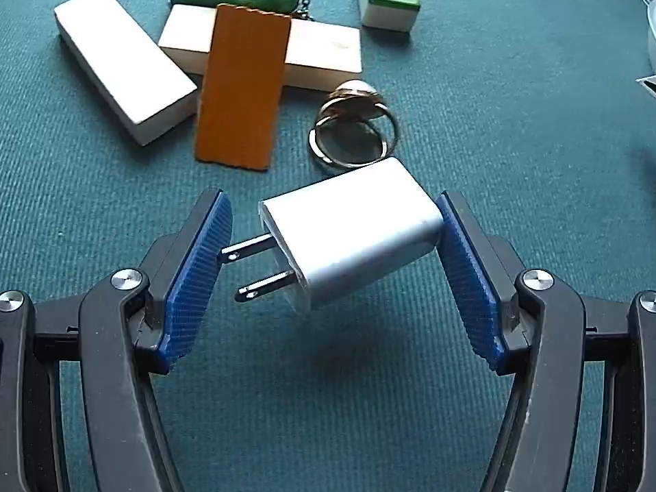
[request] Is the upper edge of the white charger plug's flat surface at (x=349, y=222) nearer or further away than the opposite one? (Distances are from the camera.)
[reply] Further away.
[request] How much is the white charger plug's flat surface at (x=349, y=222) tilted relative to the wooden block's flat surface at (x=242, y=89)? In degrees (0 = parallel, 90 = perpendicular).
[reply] 51°.
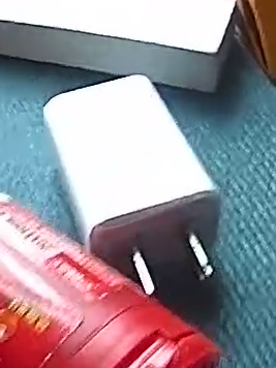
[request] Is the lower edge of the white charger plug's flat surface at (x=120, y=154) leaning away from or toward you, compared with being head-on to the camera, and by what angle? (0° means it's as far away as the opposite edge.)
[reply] 45° toward.
